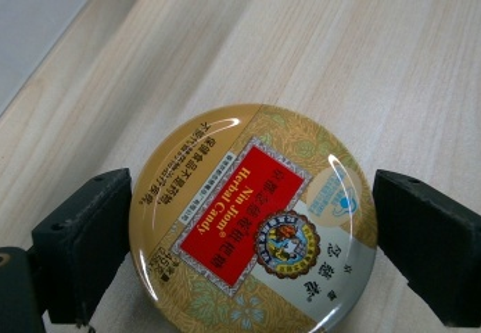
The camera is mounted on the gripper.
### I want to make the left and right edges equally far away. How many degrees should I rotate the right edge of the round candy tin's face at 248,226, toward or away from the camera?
turn it toward the camera by 4 deg

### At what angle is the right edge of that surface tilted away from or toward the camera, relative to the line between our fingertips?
toward the camera by 1 deg

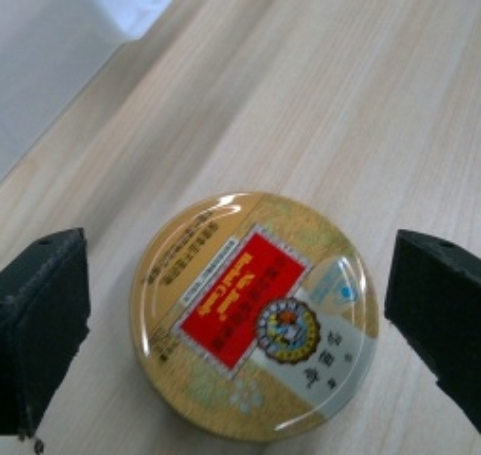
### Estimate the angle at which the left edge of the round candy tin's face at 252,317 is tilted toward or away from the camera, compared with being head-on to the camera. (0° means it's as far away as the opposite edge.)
toward the camera by 7 deg

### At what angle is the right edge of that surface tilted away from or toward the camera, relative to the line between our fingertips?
0 deg

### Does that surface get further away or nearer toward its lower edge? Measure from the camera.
nearer

